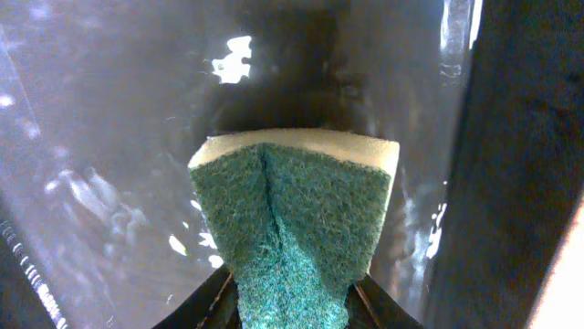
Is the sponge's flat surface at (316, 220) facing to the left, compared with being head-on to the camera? Yes.
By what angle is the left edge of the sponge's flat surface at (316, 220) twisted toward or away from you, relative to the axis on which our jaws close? Away by 21°.
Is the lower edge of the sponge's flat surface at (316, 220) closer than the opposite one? No.
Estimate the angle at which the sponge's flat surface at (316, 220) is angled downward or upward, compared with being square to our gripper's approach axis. Up by 3°.
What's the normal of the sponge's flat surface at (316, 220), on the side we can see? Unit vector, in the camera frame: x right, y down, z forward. [-0.35, 0.34, -0.87]
